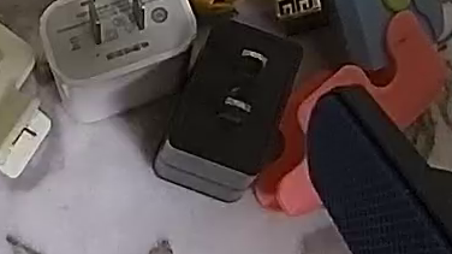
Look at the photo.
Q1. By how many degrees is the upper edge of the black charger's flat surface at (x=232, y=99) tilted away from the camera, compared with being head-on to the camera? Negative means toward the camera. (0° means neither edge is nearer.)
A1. 13

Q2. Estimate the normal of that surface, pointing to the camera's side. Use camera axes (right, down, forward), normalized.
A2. (0.08, -0.19, -0.98)

